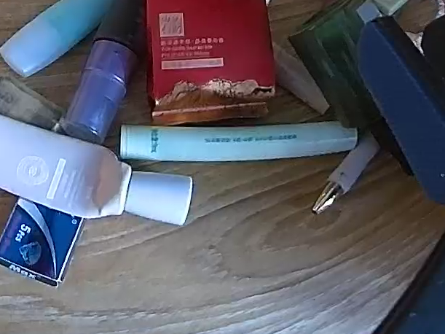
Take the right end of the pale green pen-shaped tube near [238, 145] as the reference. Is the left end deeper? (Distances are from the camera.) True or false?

false

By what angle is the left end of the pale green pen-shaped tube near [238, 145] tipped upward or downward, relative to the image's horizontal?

2° down

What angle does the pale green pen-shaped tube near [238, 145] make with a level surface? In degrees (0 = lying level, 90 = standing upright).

1°

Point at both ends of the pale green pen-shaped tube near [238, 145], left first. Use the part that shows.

[119, 144] and [357, 134]

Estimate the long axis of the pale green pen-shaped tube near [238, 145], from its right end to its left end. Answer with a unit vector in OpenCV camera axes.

[-0.98, 0.02, -0.20]

